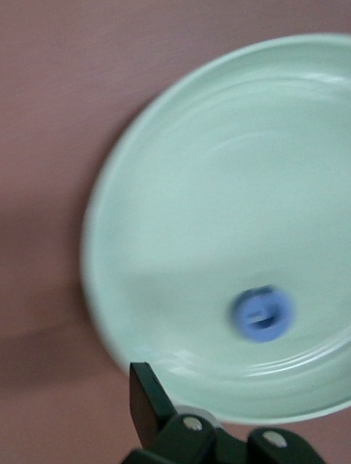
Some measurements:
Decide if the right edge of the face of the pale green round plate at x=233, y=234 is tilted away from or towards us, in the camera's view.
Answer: Away.
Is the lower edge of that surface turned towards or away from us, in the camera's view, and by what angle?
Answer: Away by 13°.
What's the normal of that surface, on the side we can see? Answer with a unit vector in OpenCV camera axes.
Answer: x=0.32, y=0.19, z=-0.93
